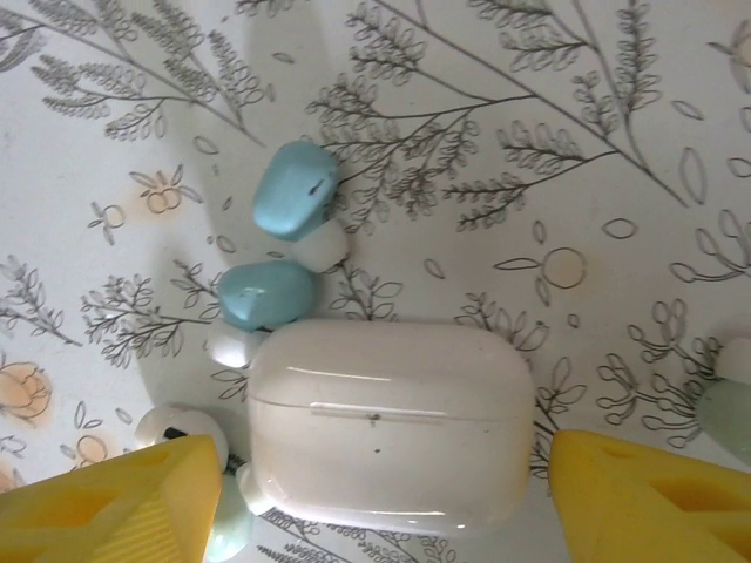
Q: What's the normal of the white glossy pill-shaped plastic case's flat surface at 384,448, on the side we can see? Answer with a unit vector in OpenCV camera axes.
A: [-0.15, 0.10, -0.98]
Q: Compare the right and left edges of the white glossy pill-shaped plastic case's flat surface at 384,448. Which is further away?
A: left
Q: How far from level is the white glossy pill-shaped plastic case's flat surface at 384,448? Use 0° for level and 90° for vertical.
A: 2 deg
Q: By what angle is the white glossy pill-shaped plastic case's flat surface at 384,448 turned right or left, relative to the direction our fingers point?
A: 9 deg left
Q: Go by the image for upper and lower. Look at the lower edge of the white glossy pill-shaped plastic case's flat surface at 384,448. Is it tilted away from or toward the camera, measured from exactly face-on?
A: away
